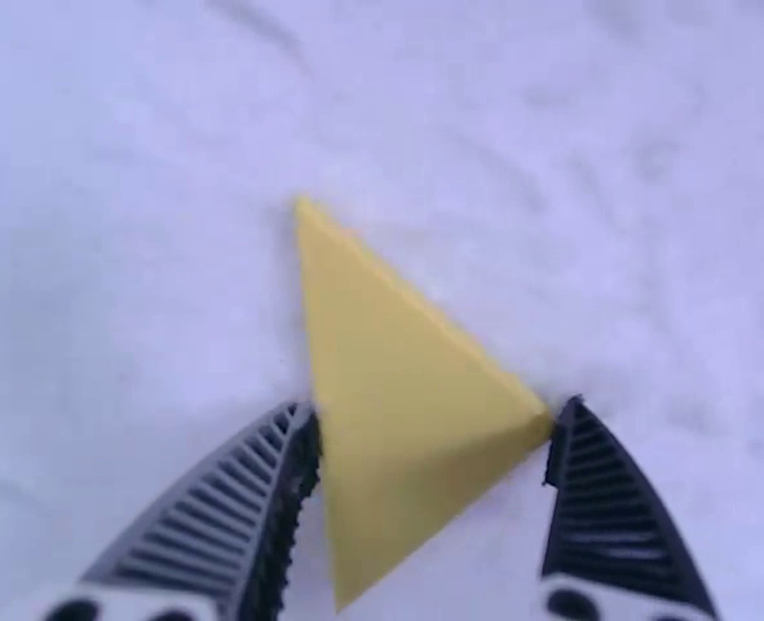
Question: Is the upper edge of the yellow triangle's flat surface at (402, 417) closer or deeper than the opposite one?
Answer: closer

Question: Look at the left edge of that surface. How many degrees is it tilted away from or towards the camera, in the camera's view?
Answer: away by 2°

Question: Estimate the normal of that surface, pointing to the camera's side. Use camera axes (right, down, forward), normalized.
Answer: (-0.07, 0.31, -0.95)

